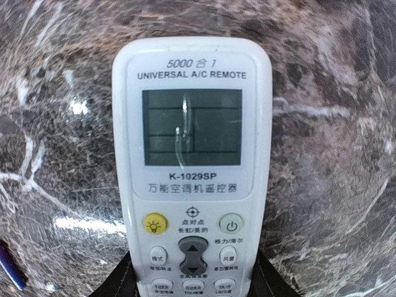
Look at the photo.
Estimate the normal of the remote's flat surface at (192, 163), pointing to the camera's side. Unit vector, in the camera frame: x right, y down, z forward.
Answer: [0.02, 0.21, -0.98]
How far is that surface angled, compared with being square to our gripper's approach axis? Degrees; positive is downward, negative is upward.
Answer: -13
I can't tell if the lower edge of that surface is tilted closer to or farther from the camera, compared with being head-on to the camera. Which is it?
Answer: Farther.
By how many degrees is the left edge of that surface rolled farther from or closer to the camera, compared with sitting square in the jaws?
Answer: 0°.
